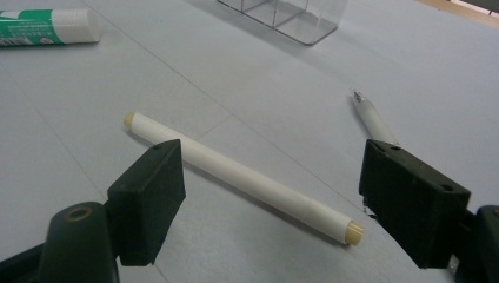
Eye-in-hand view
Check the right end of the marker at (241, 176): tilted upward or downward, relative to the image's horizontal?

down

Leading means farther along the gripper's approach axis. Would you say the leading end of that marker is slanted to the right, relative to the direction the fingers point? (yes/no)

no

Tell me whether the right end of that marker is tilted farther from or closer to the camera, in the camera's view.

closer

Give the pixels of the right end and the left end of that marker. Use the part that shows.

(361, 240) and (126, 115)

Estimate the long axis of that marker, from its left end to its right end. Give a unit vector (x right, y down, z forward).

x=0.87, y=0.42, z=-0.25

